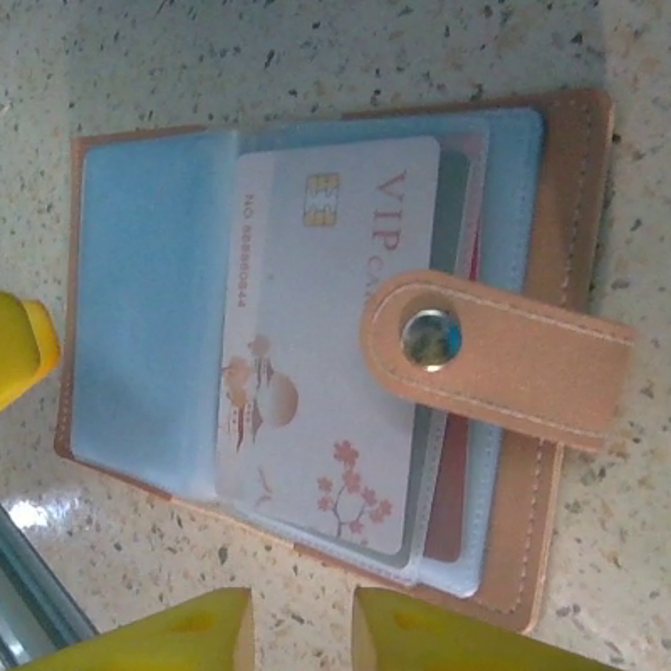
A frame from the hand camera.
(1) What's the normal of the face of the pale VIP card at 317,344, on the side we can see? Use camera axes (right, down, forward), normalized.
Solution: [-0.56, -0.04, -0.82]
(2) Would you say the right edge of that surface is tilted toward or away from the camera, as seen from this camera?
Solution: toward
